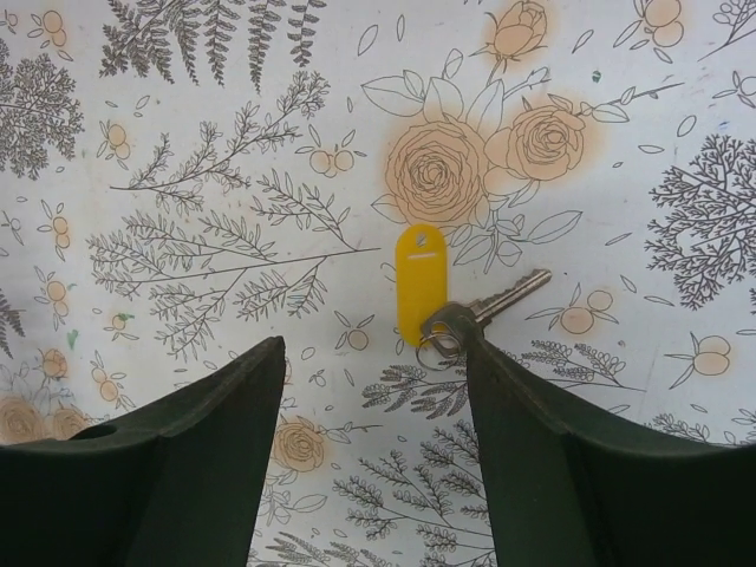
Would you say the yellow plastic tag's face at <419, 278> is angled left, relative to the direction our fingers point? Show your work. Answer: Normal (right, down, forward): x=-0.29, y=0.18, z=-0.94
Fingers: x=0.01, y=-0.76, z=0.65
Result: Yes.
